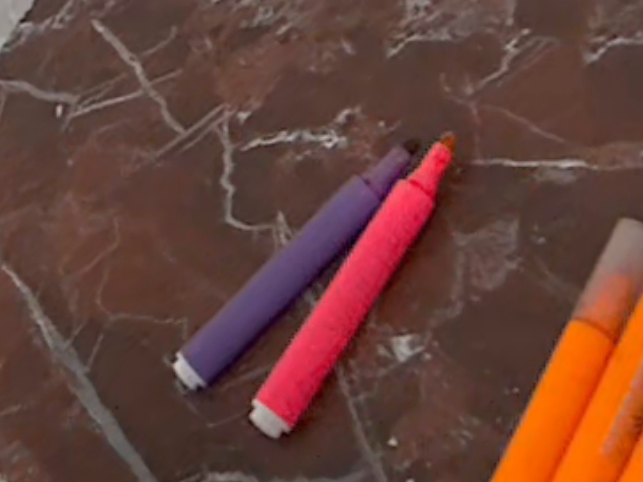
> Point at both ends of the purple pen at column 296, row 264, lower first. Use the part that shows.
column 181, row 382 and column 412, row 146
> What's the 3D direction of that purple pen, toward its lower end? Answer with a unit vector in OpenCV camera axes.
(-0.72, 0.69, -0.02)
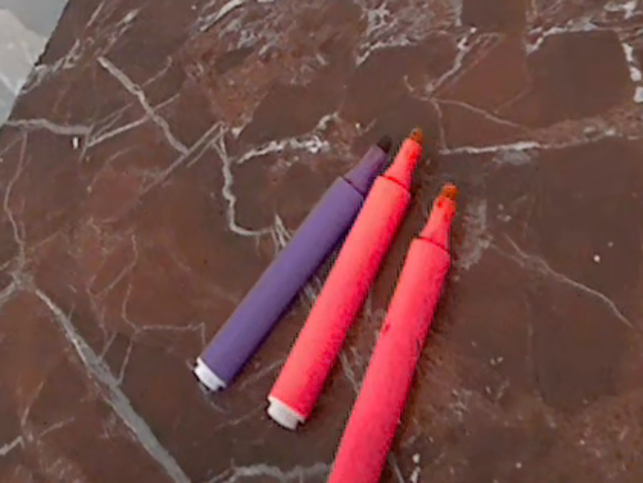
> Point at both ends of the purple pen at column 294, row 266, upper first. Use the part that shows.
column 382, row 150 and column 204, row 386
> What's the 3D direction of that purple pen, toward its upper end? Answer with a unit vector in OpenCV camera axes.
(0.63, -0.77, 0.00)
